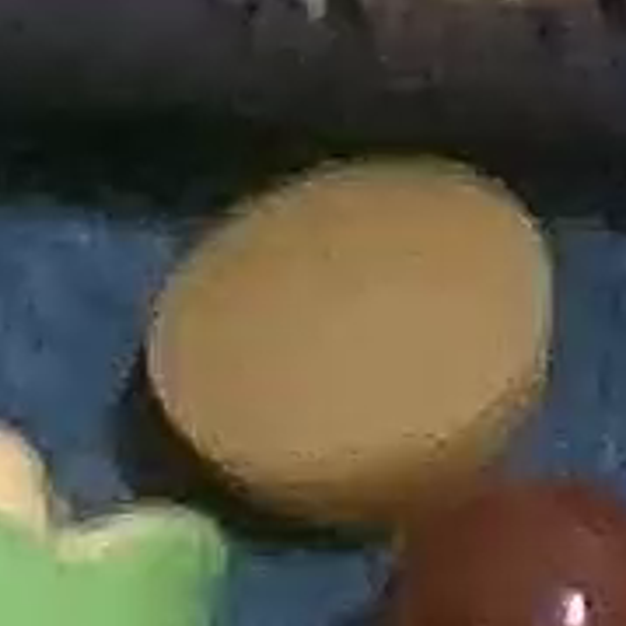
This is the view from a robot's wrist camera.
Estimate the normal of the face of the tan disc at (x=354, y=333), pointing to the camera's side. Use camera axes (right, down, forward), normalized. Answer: [-0.28, -0.62, -0.73]
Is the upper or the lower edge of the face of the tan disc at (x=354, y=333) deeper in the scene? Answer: upper
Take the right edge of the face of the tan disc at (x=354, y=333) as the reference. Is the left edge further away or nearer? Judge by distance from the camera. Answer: further away
